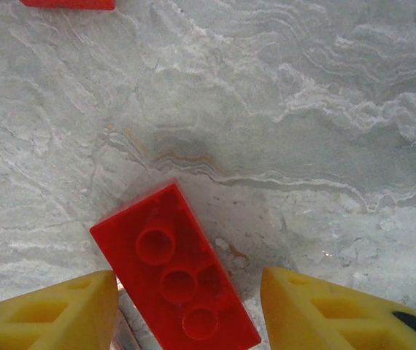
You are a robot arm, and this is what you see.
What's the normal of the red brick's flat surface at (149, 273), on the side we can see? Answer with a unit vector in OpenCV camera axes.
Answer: x=0.18, y=0.10, z=-0.98
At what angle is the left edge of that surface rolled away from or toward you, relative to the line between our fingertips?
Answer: 6 degrees toward me
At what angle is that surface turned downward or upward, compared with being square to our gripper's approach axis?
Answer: 19 degrees upward
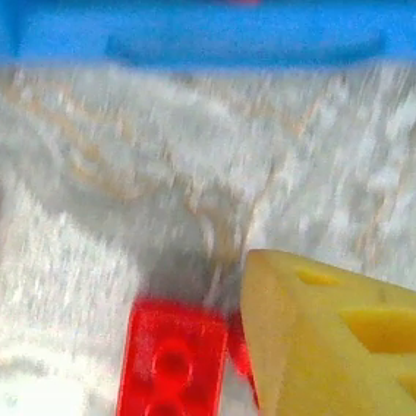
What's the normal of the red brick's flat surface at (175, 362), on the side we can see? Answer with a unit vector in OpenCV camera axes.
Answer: x=-0.04, y=0.12, z=-0.99
